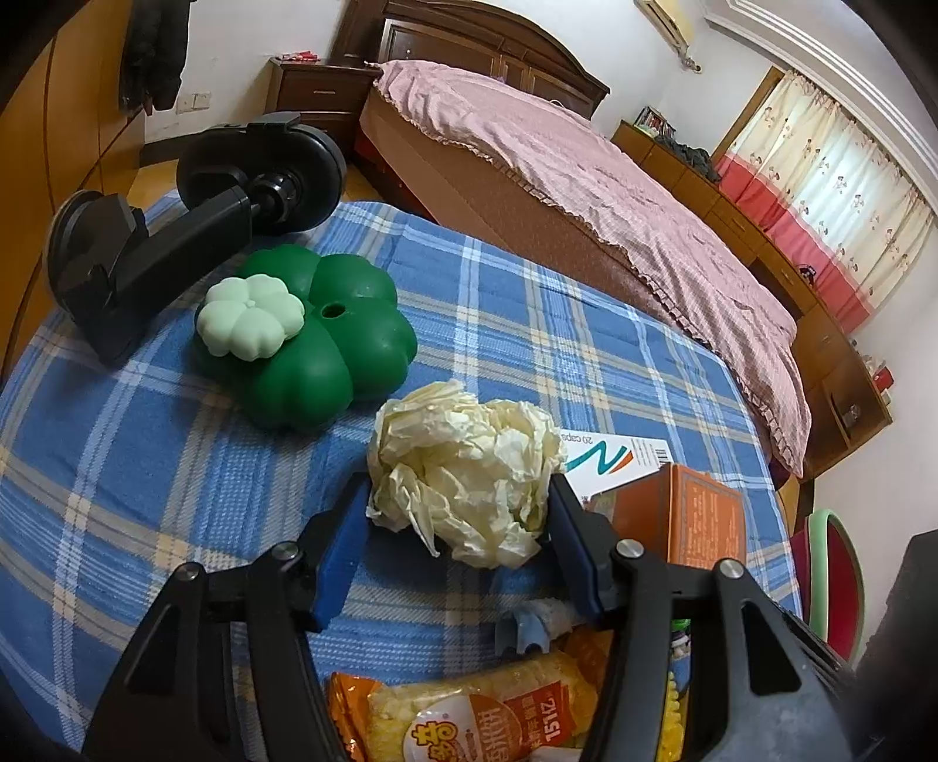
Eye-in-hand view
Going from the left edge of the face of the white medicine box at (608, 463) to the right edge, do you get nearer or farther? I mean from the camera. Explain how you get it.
Normal (right, down, forward): x=0.37, y=-0.57, z=-0.73
Result: farther
